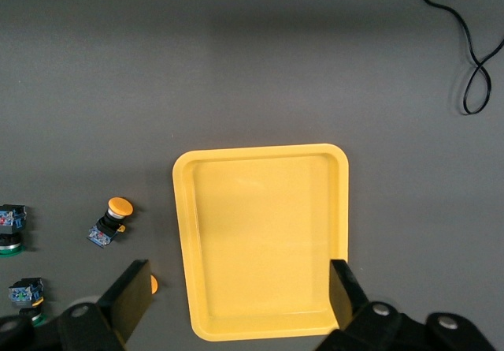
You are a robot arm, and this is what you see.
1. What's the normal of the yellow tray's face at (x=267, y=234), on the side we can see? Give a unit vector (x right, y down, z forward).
(0.00, 0.25, -0.97)
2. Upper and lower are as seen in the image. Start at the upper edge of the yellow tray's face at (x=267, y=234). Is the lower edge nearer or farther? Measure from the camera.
Farther
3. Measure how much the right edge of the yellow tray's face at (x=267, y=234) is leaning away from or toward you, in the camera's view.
3° away
